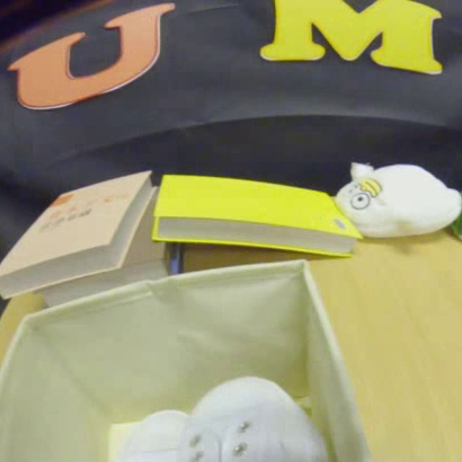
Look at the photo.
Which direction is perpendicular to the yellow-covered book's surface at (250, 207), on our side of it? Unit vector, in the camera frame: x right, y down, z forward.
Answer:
[0.20, -0.86, -0.47]
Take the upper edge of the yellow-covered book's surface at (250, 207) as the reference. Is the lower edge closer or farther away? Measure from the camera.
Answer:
closer
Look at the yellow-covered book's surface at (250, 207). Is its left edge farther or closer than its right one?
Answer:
closer
